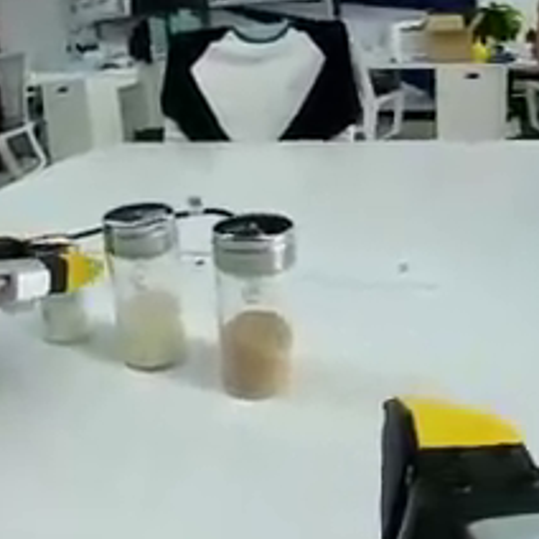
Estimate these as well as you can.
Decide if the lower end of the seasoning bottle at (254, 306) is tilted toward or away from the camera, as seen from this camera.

Away

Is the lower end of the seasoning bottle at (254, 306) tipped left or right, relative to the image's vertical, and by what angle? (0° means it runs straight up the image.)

1 deg right

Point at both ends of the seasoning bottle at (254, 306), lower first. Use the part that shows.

(255, 398) and (252, 214)

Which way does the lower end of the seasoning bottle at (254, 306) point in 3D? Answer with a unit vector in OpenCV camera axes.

[0.02, 0.90, 0.44]

